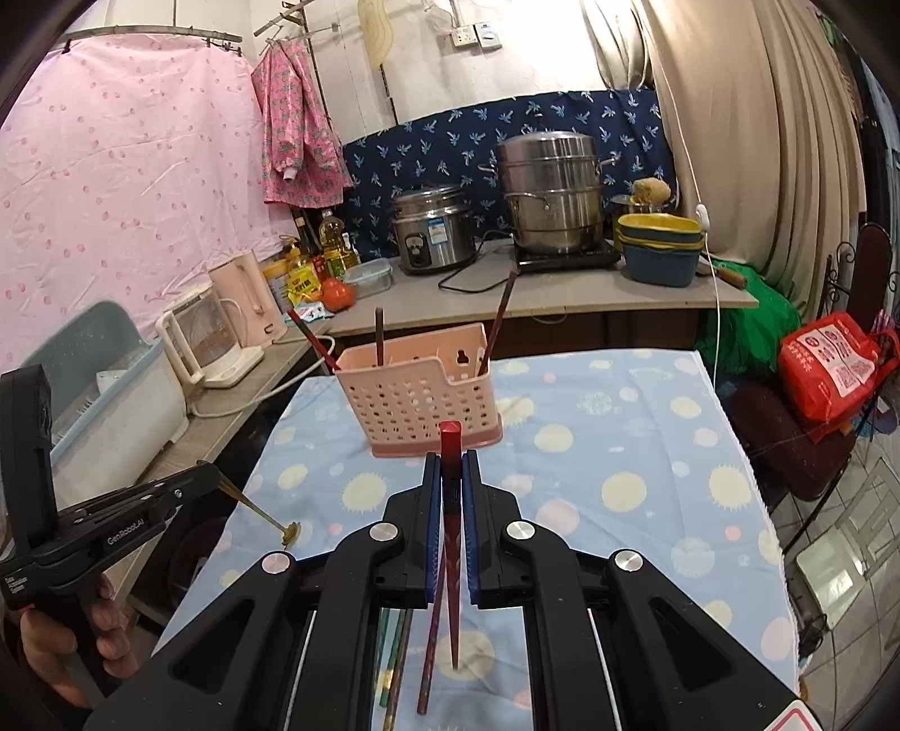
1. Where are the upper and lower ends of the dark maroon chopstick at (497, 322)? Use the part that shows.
(514, 267) and (480, 376)
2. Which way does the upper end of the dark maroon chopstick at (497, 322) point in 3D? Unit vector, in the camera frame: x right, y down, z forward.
[0.28, -0.93, -0.26]
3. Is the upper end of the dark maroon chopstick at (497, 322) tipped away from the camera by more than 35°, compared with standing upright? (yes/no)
no
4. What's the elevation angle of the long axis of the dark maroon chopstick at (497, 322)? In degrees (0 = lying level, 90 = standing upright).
57°
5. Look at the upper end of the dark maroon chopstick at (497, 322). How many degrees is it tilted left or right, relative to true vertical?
right by 29°
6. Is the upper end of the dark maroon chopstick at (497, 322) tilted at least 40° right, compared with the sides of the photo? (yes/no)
no
